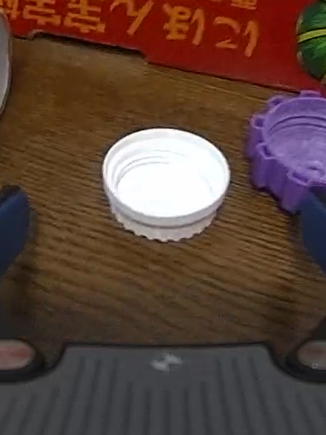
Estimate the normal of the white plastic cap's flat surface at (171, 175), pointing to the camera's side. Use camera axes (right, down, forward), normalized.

x=0.05, y=-0.57, z=-0.82

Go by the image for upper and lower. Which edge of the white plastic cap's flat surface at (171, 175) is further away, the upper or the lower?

The upper edge.

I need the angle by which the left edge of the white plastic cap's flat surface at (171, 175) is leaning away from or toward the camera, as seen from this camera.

Toward the camera by 4 degrees.

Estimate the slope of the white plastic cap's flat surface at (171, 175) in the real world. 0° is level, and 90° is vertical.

5 degrees.

